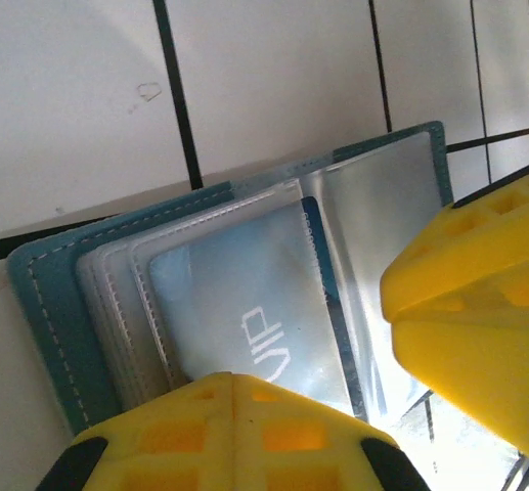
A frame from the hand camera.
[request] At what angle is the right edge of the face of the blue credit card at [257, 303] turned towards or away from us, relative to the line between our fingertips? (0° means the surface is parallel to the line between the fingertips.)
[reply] away by 36°
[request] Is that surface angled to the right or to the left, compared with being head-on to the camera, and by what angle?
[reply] right by 41°
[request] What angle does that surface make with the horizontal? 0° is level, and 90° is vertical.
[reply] 3°
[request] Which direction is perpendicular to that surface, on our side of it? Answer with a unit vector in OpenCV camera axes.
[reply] [0.66, -0.06, -0.75]
